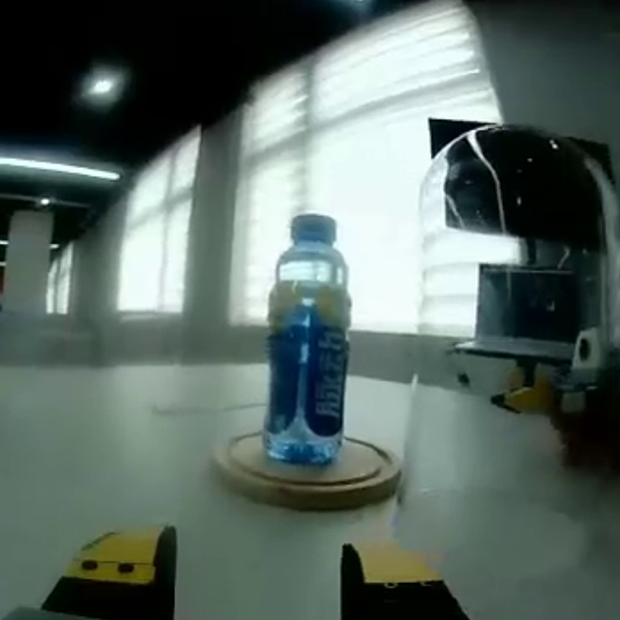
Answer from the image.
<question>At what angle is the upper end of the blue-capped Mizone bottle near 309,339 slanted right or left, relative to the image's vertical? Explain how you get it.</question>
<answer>Ends: upper 313,214; lower 302,464
Result: 3° right</answer>
